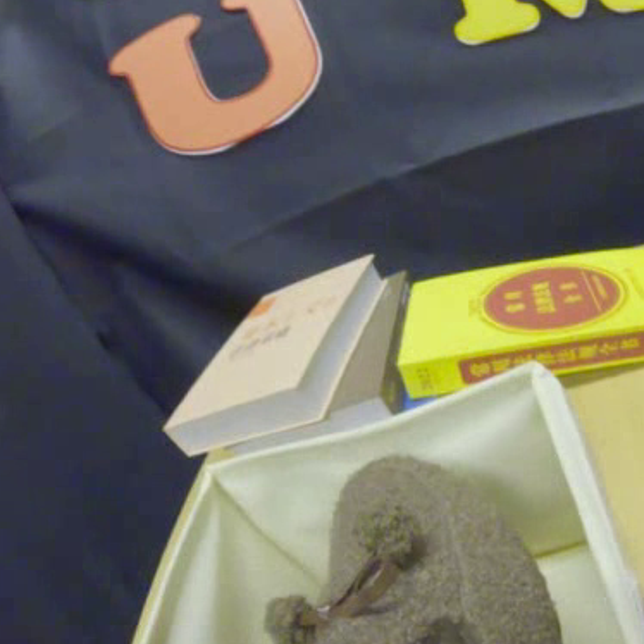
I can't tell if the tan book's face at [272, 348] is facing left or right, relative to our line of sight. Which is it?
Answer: left
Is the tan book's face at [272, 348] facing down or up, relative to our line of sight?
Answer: up
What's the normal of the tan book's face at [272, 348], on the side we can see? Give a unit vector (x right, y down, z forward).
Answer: (-0.46, -0.81, -0.36)
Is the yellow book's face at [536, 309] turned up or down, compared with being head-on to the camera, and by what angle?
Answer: up by 60°
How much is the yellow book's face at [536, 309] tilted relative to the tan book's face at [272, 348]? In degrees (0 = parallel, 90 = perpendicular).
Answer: 8°
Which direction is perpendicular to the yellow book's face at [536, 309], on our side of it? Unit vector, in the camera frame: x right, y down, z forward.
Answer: (-0.34, -0.83, -0.43)
